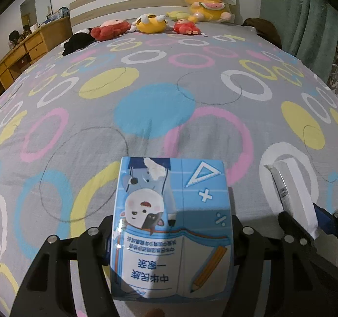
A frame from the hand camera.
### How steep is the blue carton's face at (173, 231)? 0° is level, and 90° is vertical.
5°

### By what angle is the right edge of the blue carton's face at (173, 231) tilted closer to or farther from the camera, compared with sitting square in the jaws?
3° farther from the camera

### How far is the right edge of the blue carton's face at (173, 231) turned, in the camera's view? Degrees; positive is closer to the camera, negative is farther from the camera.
-5

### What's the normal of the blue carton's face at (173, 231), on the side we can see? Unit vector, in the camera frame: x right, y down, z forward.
[0.07, -0.52, -0.85]

